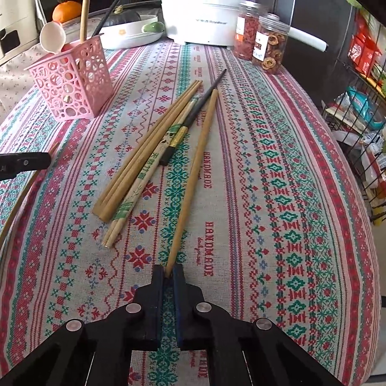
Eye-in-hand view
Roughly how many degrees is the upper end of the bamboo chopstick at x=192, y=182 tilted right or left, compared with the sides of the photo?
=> 15° right
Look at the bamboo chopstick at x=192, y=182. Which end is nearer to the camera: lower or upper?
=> the lower end
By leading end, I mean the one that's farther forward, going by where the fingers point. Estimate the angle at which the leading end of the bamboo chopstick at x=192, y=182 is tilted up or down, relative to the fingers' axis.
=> 52° up
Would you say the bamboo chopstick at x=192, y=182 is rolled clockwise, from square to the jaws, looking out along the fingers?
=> yes
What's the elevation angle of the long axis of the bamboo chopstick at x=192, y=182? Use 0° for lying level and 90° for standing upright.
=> 0°
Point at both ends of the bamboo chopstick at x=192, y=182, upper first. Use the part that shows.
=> x=215, y=89 and x=166, y=277
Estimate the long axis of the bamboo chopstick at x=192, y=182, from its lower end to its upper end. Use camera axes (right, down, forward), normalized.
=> x=0.21, y=-0.82, z=0.53
